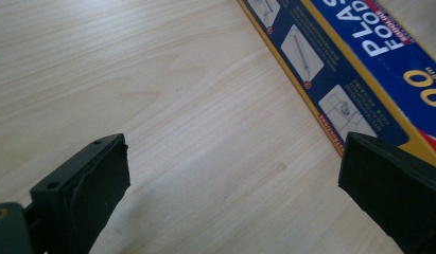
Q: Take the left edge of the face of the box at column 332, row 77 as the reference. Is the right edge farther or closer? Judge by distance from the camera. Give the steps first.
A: Normal (right, down, forward): (-0.89, 0.31, -0.34)
Result: Closer
